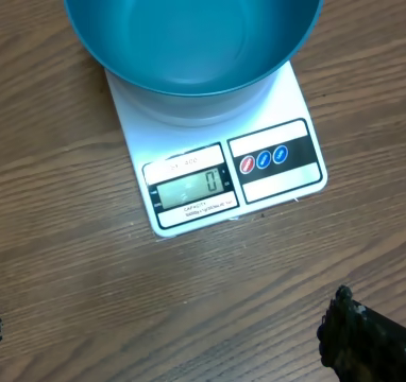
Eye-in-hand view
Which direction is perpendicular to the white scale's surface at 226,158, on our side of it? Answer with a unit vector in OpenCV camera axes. (0.11, -0.03, -0.99)
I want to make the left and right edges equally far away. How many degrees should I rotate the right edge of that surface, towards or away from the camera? turn it towards the camera by 10 degrees
